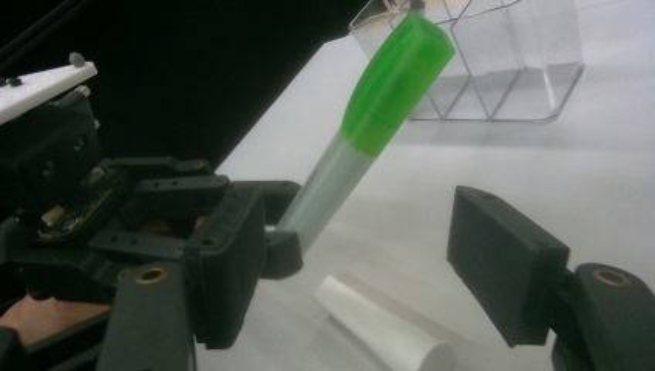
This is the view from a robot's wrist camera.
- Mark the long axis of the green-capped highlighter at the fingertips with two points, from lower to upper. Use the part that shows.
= (x=290, y=242) and (x=432, y=24)
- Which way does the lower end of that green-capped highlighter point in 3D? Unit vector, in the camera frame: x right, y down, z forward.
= (-0.43, 0.67, 0.60)
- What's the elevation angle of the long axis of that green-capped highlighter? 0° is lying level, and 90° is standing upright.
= 30°.
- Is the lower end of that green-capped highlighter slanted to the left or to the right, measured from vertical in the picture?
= Left.
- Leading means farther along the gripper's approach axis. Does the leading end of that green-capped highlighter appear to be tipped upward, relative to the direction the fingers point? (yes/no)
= No.
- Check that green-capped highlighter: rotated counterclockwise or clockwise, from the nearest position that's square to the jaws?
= CW.
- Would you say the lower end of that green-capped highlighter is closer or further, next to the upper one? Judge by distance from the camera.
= Further.
